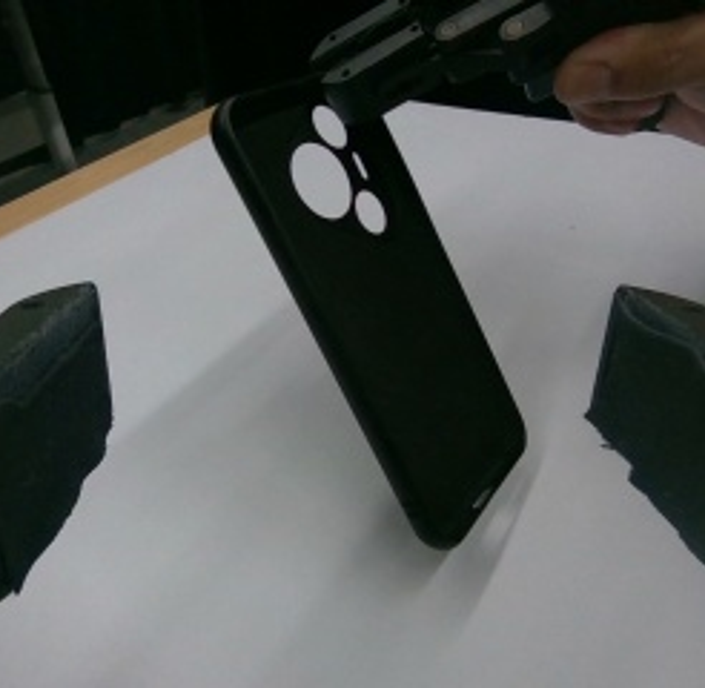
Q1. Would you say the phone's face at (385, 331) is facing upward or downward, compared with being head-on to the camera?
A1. Up

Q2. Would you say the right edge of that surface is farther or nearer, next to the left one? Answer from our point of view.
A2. Farther

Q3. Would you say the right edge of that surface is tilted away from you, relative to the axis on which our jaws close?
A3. Yes

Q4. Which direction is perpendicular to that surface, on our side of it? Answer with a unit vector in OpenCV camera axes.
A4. (0.65, -0.26, -0.72)

